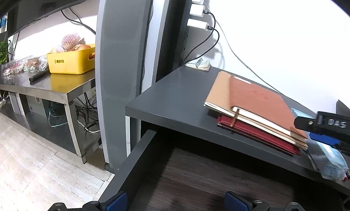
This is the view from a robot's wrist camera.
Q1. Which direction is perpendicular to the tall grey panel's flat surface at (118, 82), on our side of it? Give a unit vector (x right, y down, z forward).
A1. [-0.30, 0.38, -0.87]

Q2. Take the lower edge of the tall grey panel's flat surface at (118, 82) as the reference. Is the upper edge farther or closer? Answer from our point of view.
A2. closer

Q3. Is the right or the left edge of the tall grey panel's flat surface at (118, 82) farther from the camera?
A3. left

